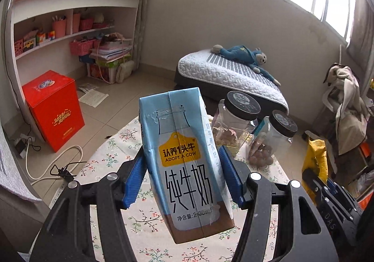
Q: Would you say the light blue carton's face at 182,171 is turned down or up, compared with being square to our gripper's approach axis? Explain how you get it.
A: Normal (right, down, forward): [0.06, -0.24, -0.97]
Fingers: [-0.03, -0.38, 0.92]
Result: Up.
